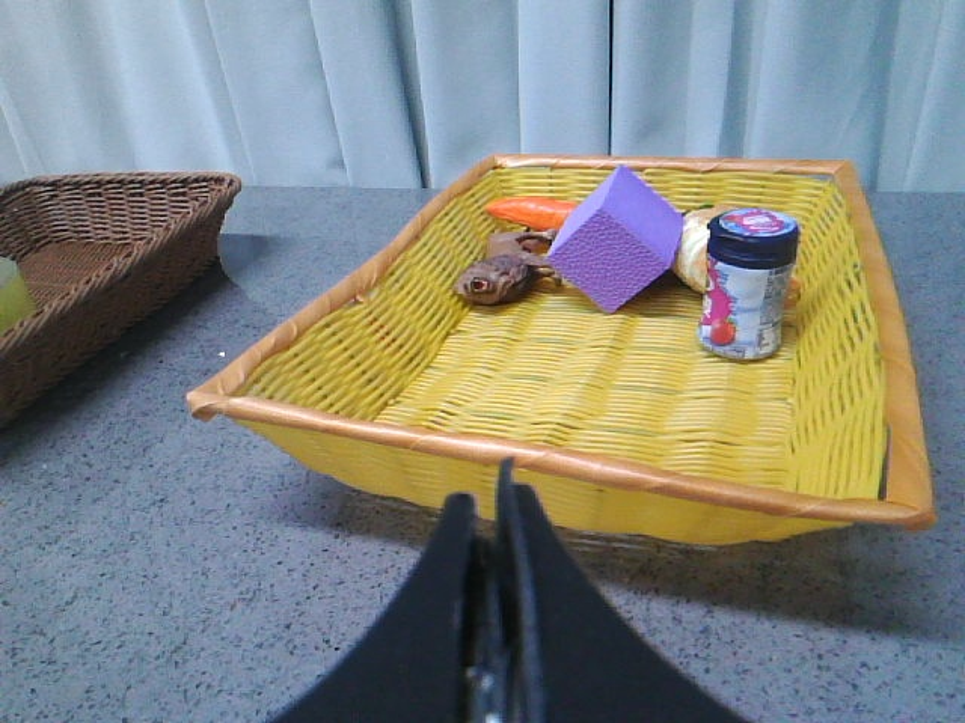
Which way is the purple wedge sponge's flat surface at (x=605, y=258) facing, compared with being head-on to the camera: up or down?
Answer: Down.
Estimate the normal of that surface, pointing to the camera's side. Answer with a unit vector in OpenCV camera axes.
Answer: [-0.31, 0.65, -0.69]
